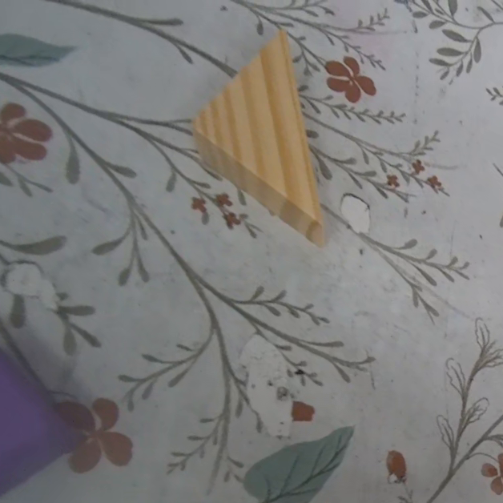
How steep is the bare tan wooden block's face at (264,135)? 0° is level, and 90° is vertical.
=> 0 deg
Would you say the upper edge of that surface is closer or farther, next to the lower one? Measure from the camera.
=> farther
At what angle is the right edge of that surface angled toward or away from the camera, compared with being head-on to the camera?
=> toward by 3 deg
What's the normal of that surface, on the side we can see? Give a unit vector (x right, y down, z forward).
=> x=-0.10, y=-0.45, z=-0.89
